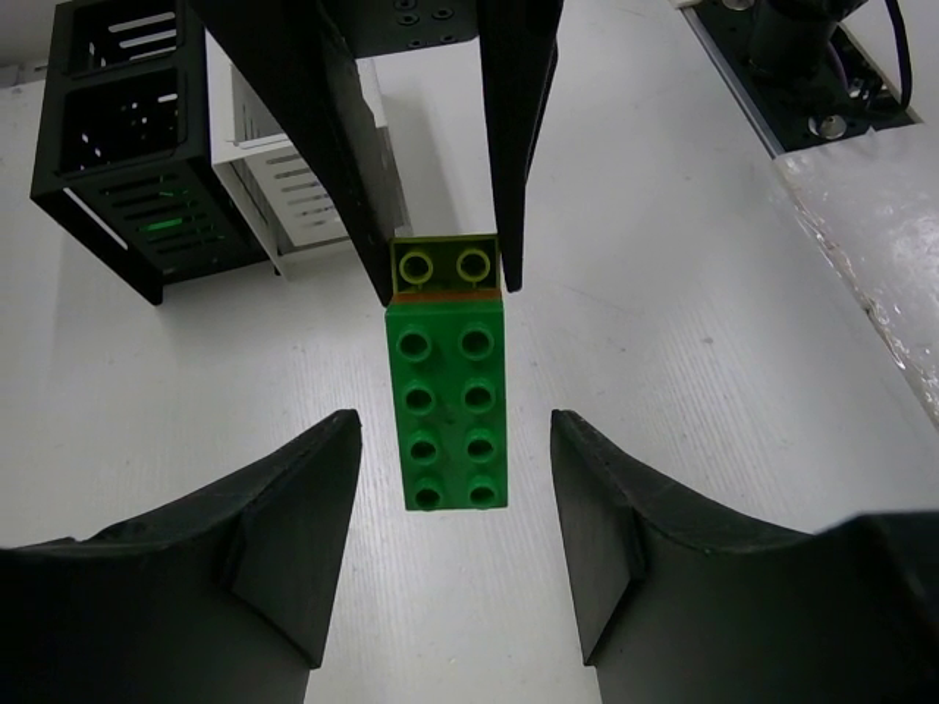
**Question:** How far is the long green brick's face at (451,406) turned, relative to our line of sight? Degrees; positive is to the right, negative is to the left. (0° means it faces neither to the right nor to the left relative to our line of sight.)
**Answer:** -4

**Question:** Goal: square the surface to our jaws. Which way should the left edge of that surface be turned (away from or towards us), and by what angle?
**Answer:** turn it towards us by 1 degree

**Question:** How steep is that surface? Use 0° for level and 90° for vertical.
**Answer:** 46 degrees

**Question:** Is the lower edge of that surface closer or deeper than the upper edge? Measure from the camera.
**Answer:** deeper

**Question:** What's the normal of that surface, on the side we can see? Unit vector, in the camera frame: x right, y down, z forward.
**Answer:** [-0.03, 0.34, -0.94]

